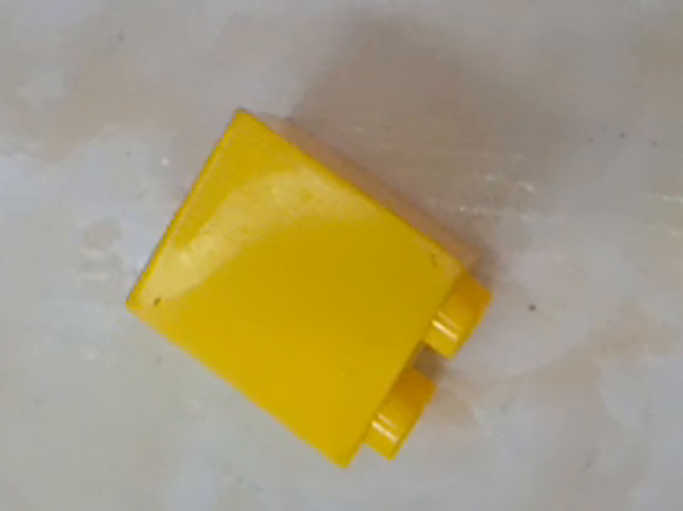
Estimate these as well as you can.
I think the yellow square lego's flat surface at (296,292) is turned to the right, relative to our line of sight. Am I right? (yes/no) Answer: no
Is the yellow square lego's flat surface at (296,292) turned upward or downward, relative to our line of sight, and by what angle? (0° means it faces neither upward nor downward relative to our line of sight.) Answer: 4° down
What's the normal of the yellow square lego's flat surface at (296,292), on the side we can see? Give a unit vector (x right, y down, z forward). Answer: [-0.19, 0.04, -0.98]
